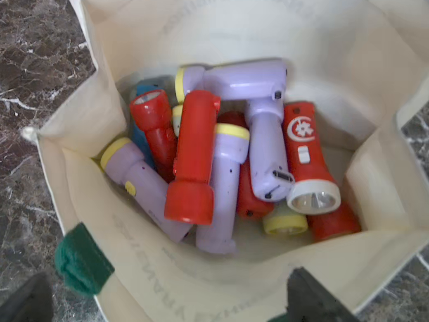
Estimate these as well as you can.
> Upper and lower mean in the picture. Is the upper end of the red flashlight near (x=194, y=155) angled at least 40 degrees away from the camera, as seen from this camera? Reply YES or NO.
NO
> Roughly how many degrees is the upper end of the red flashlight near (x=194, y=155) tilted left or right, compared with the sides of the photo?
right by 6 degrees
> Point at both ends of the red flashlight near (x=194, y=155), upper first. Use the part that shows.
(x=202, y=90) and (x=187, y=222)
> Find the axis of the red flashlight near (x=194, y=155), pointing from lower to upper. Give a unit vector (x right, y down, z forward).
x=0.10, y=-0.96, z=0.25
